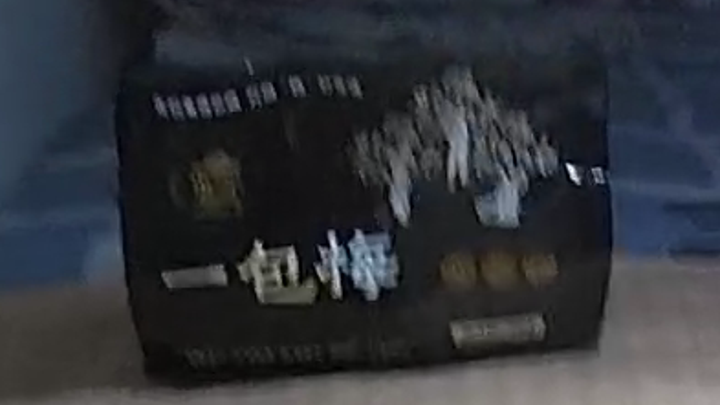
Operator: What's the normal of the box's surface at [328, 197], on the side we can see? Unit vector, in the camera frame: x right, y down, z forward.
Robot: x=0.08, y=0.07, z=-0.99
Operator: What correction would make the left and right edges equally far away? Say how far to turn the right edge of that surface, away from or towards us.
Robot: turn it 3 degrees towards us
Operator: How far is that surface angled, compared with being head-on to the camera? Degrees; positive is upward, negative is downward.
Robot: -4
